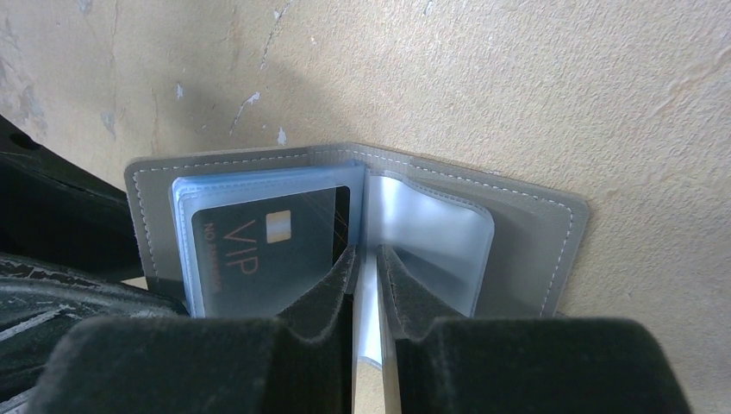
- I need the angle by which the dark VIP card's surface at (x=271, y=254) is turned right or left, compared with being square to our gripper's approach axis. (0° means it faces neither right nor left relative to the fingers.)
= right by 39°
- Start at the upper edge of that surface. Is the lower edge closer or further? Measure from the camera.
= further
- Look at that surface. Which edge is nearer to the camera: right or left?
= left
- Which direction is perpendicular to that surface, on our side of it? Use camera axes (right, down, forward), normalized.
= x=0.58, y=0.33, z=-0.75
